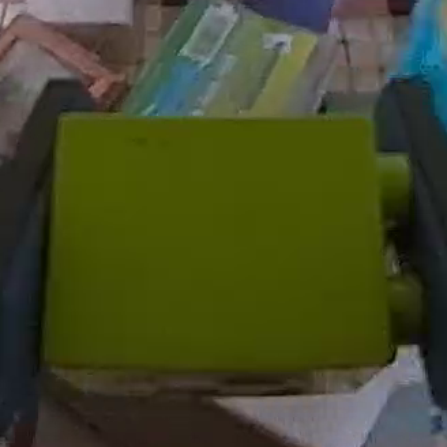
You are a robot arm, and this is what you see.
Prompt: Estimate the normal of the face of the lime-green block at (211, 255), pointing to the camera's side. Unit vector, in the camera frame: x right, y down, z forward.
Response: x=-0.01, y=-0.23, z=-0.97

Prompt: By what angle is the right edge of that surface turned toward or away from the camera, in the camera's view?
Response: toward by 1 degree

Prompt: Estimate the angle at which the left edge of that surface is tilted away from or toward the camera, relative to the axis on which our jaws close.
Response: away by 1 degree

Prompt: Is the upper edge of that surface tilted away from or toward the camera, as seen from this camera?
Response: away

